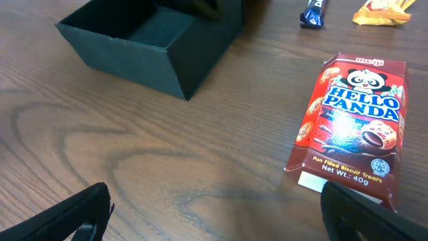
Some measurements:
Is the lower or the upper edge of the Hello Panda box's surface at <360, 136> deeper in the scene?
upper
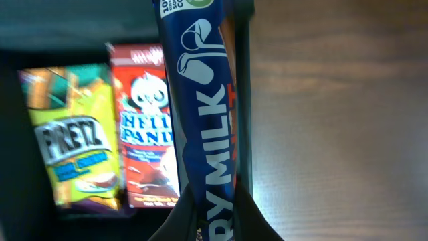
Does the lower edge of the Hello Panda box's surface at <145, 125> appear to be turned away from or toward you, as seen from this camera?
away
